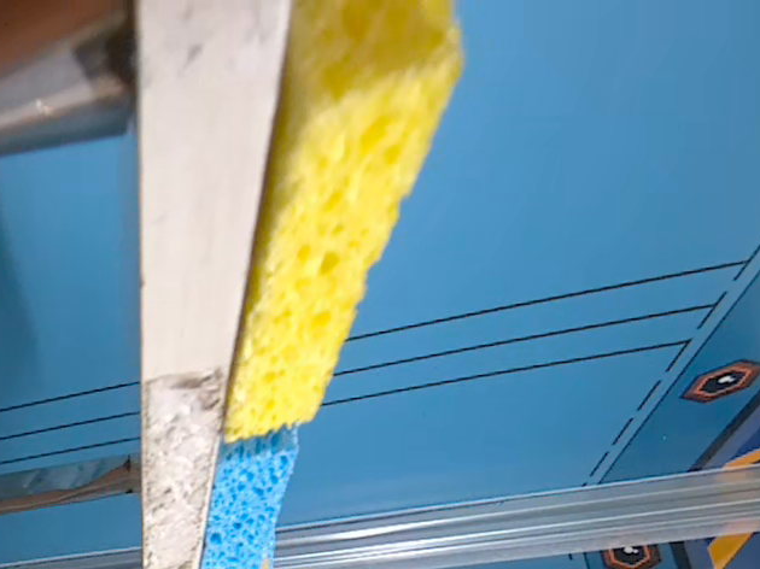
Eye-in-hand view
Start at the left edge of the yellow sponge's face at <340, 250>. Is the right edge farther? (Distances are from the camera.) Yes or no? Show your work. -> Normal (right, down, forward): x=0.22, y=0.82, z=-0.53
Result: Yes.
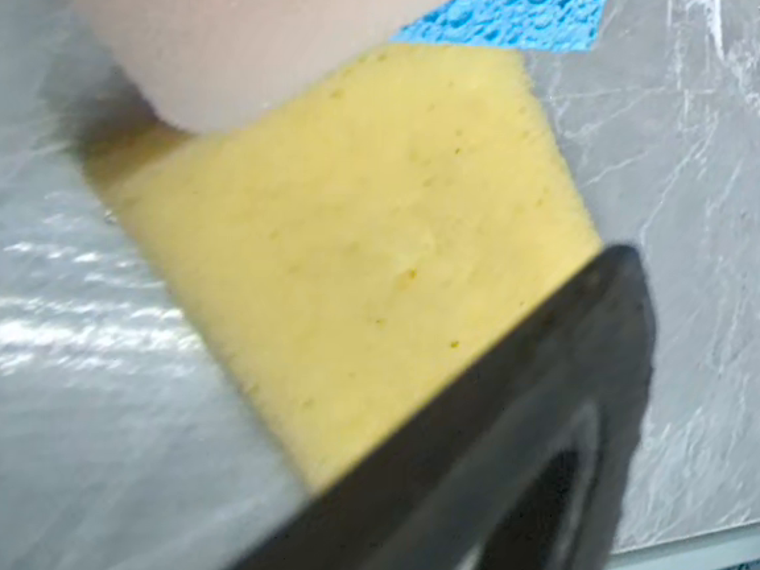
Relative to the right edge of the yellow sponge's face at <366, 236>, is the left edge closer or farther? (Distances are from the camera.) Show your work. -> Normal (right, down, forward): x=0.45, y=0.39, z=-0.80
Result: Closer.
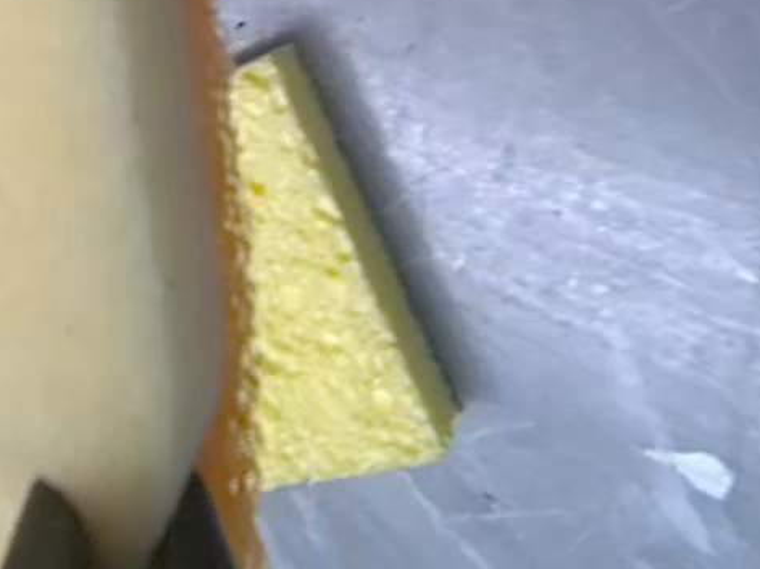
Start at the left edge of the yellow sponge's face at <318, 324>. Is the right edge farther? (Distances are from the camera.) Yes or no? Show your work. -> Normal (right, down, forward): x=-0.32, y=0.40, z=-0.86
Result: No.
